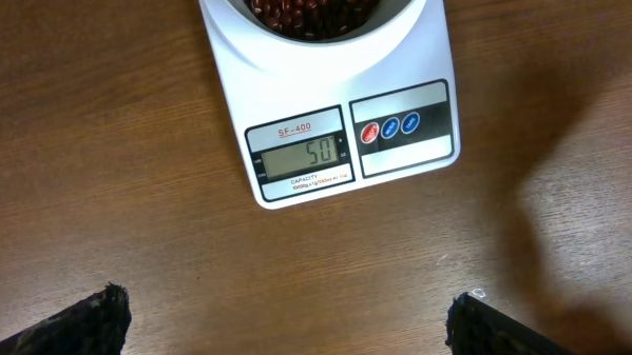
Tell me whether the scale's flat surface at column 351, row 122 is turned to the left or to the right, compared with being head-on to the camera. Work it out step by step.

Normal (right, down, forward): (0.11, 0.25, -0.96)
Result: Right

